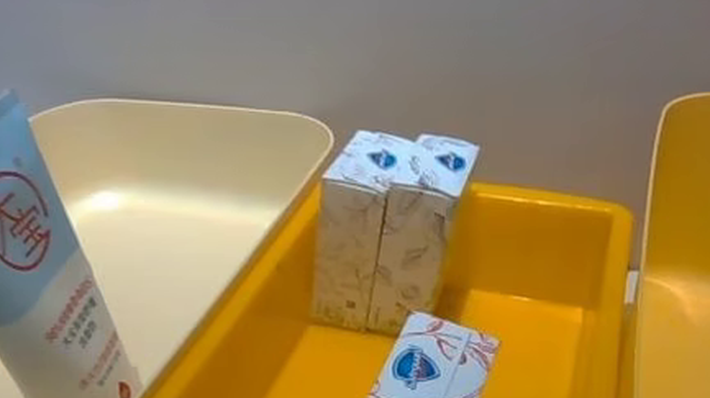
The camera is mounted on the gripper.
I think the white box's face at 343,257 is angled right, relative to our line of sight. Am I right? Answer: no
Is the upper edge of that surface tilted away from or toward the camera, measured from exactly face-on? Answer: toward
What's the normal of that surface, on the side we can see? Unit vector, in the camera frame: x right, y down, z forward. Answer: (-0.26, 0.48, -0.84)
